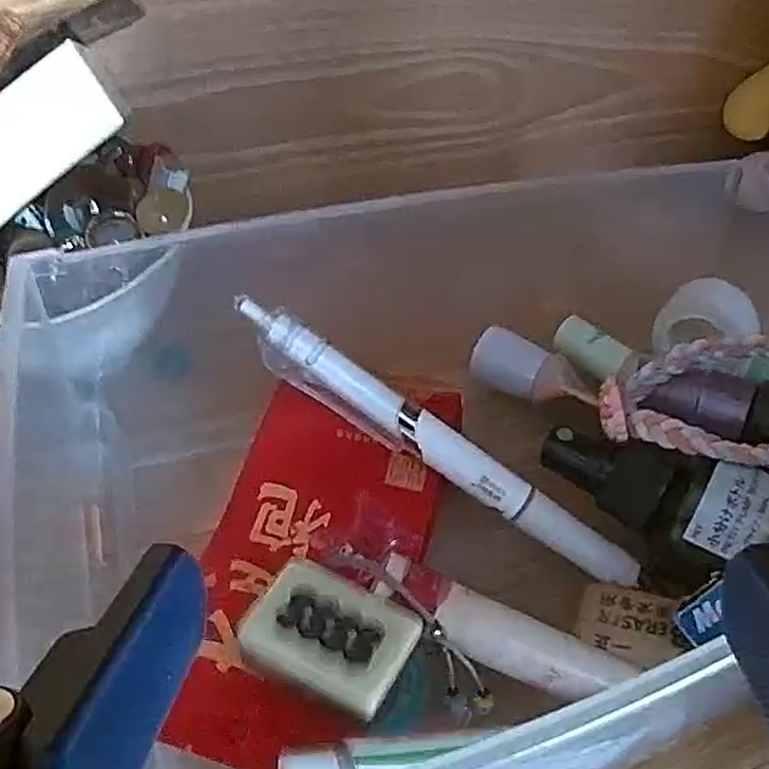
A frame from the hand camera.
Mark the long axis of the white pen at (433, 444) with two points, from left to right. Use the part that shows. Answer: (235, 300) and (635, 583)
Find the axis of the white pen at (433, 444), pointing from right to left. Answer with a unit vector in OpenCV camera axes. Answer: (-0.81, -0.58, 0.03)
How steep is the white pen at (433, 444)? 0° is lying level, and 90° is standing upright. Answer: 23 deg.
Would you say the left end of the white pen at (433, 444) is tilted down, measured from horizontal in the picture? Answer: No.
